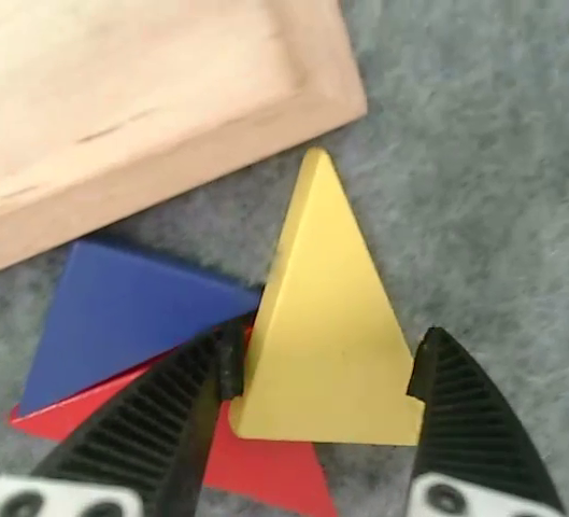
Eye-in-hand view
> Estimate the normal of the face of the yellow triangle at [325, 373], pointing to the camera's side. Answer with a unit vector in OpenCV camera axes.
x=0.26, y=0.33, z=-0.91
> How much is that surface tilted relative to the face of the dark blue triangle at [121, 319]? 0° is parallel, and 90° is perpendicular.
3 degrees
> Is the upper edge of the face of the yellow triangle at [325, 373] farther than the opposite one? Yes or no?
No
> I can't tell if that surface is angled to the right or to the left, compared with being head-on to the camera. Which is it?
Right
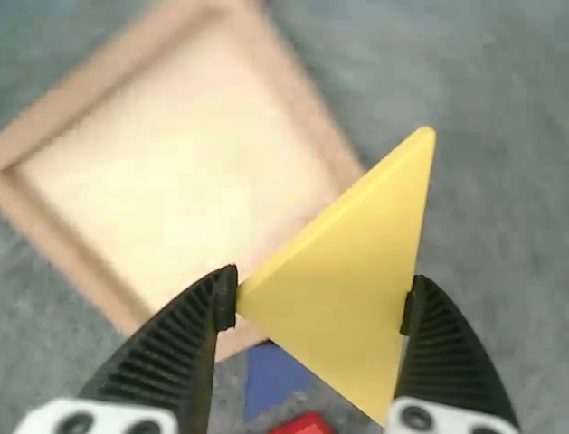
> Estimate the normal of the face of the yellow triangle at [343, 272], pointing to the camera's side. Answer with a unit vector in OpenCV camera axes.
x=0.09, y=0.44, z=-0.89
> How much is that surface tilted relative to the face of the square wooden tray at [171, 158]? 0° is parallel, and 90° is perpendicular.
6 degrees
